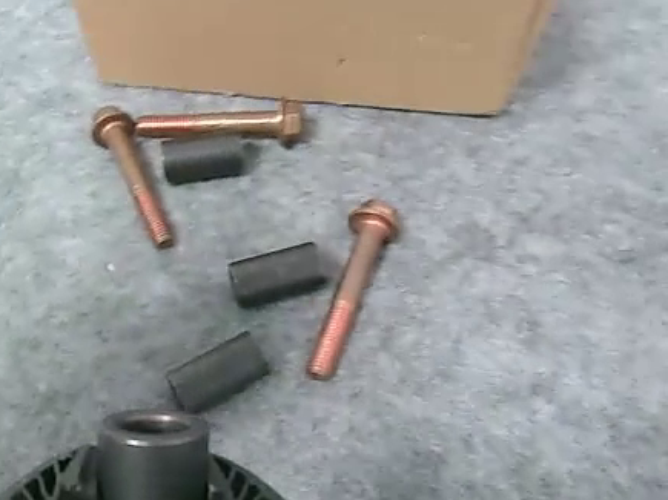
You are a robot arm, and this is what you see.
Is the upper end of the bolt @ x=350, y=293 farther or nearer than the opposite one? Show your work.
Ends: upper x=384, y=202; lower x=317, y=380
Axis, lower to upper (right, down, forward): (0.30, -0.80, 0.51)
Result: Farther.
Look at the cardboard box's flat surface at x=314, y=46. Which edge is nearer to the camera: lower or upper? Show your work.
Normal (right, down, forward): (-0.21, 0.81, -0.55)
Result: The upper edge.
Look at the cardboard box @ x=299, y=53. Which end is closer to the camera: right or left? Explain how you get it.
Ends: right x=540, y=67; left x=74, y=39
Axis, left to right (right, down, forward): (0.98, 0.16, -0.14)
Result: The right end.
